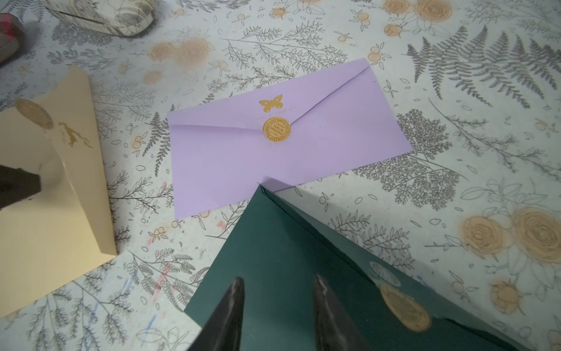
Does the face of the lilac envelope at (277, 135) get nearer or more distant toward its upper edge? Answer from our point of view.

More distant.

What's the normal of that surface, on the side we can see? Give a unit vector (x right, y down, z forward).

[-0.07, -0.34, -0.94]

